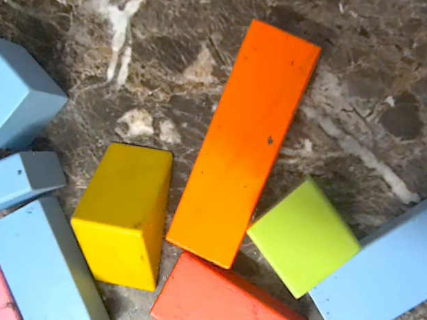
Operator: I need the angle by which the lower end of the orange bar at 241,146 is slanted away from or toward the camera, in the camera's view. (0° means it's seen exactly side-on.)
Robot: 2 degrees away from the camera
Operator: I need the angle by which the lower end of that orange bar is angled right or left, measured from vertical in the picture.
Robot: 22 degrees left
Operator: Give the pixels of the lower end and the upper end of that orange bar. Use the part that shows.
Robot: 196,255 and 287,32
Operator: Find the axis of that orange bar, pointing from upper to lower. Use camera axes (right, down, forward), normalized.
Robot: (-0.40, 0.91, 0.08)
